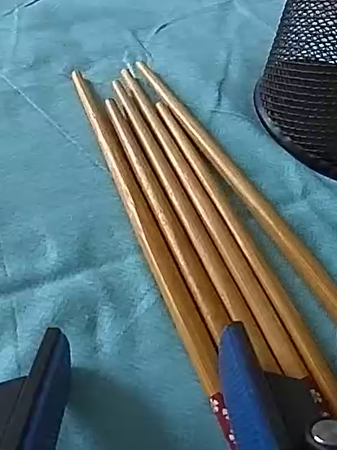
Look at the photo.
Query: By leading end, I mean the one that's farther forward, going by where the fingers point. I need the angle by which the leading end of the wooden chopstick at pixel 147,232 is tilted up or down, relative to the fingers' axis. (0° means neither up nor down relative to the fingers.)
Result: up by 36°
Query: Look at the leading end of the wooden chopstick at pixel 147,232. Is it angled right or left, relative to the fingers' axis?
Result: left
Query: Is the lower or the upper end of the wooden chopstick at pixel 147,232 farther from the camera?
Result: the upper end
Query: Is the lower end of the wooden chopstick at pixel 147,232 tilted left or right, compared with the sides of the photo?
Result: right
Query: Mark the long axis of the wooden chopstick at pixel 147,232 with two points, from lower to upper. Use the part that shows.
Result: 220,393 and 74,71
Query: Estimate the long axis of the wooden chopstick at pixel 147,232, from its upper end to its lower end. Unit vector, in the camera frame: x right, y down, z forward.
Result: (0.37, 0.75, -0.54)
